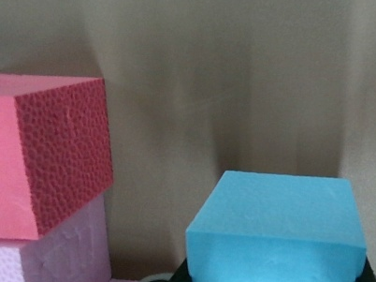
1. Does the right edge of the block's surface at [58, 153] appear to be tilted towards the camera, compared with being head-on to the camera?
No.
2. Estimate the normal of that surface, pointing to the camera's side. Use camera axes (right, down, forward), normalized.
(0.94, 0.05, -0.33)
